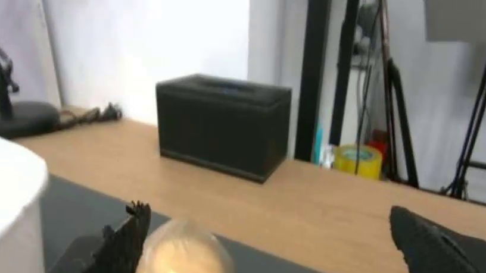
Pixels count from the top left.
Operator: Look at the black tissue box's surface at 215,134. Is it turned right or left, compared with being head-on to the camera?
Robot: Left.
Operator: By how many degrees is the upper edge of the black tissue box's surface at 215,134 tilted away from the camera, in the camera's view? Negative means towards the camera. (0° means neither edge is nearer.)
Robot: -16
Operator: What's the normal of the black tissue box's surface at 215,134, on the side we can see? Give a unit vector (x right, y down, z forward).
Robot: x=-0.43, y=0.24, z=-0.87
